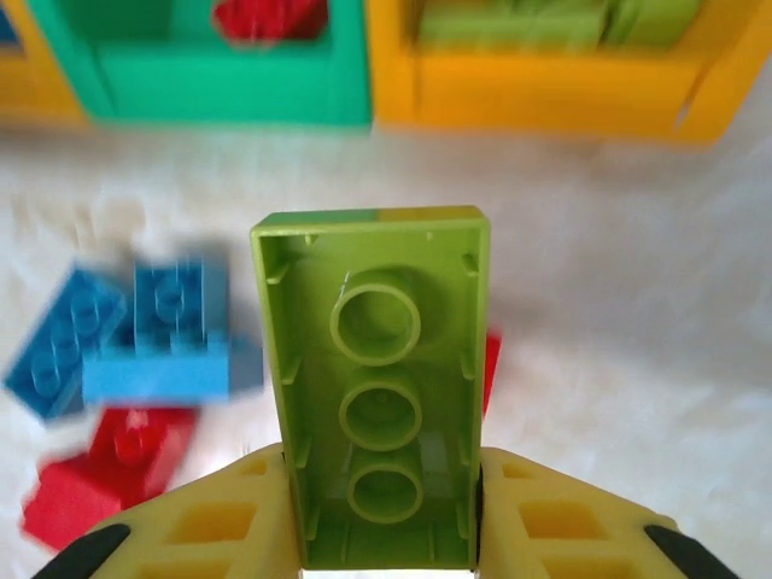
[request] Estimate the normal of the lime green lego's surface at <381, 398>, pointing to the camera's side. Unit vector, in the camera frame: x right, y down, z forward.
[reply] [-0.04, 0.30, -0.95]
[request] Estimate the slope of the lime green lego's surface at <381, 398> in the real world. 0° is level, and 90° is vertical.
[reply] 23°.
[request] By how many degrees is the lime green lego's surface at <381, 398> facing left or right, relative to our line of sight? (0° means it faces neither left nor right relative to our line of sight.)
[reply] 3° left.
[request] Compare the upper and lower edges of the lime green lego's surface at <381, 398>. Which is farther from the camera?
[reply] Lower.
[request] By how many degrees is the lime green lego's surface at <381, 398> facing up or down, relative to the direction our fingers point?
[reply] 8° up.
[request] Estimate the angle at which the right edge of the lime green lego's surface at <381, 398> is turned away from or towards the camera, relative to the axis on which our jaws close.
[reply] 3° towards.
